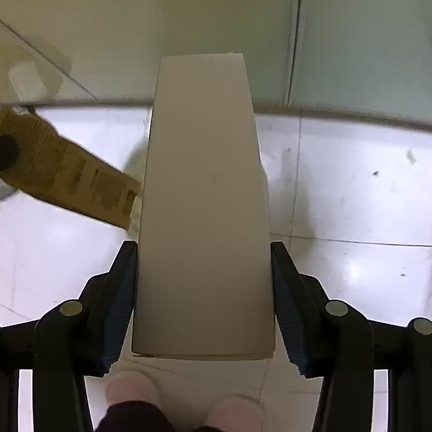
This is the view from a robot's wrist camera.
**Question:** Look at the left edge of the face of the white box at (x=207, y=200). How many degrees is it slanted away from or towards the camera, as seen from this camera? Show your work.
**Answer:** Normal (right, down, forward): [-0.06, -0.40, -0.91]
Result: Away by 5 degrees.

